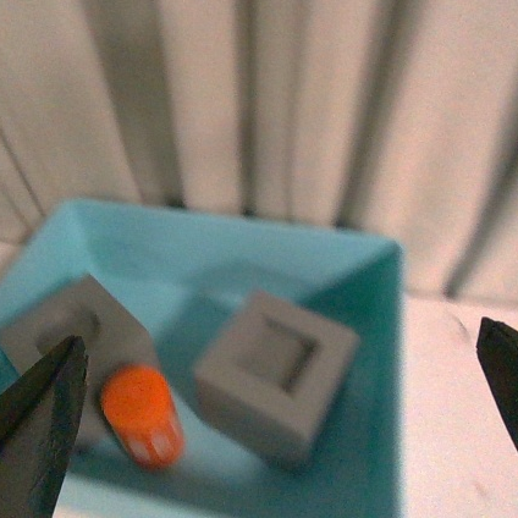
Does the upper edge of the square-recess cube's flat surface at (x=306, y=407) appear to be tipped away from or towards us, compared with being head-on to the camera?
away

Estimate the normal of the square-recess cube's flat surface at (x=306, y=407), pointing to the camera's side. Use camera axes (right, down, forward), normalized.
x=-0.01, y=-0.67, z=-0.74

